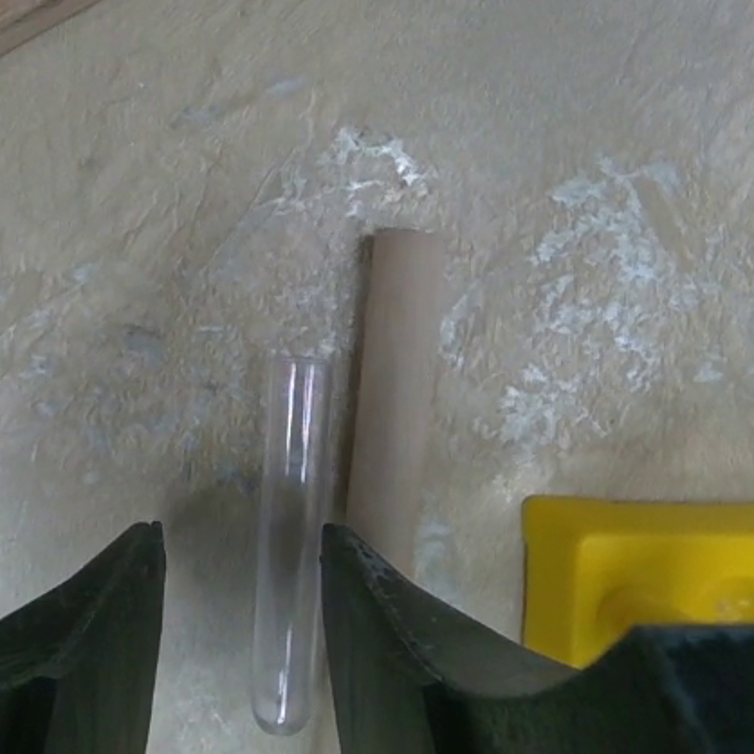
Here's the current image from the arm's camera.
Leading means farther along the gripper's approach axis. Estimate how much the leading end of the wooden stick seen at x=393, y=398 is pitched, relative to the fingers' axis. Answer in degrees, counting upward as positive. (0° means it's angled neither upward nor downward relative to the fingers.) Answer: 51
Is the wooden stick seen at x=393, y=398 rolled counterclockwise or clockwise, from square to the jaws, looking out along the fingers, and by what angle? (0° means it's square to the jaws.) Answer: 7° clockwise
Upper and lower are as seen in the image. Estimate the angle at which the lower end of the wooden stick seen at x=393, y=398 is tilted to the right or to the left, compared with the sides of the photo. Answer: 6° to the left
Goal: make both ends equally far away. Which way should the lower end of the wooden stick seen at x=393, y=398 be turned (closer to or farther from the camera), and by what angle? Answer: turn it 7° closer to the camera
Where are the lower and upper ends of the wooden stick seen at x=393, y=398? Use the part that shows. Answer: x=374, y=569 and x=412, y=231
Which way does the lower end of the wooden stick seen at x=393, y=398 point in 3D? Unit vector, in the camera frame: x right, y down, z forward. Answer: (-0.11, 0.99, 0.10)
